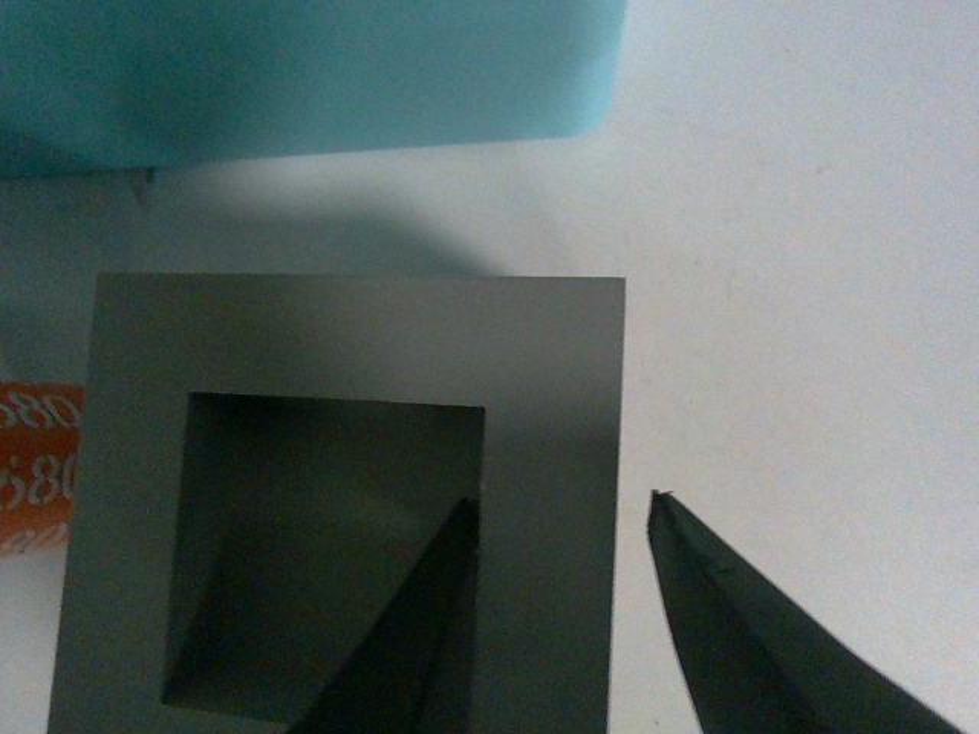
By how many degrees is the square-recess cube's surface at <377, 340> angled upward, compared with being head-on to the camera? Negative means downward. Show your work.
Normal (right, down, forward): (-0.14, -0.09, -0.99)
Result: 8
